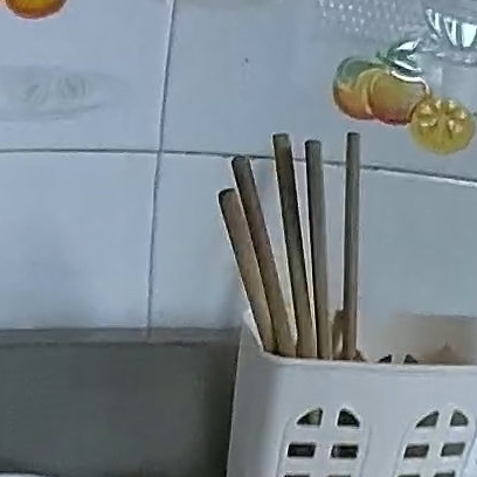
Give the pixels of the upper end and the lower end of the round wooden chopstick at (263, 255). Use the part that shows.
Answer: (239, 155) and (288, 355)
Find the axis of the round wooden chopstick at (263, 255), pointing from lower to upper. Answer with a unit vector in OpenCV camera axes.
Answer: (-0.23, -0.85, -0.47)
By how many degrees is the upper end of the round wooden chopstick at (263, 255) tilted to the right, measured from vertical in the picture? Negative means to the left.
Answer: -14
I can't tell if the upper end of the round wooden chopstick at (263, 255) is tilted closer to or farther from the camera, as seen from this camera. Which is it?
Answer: Closer to the camera
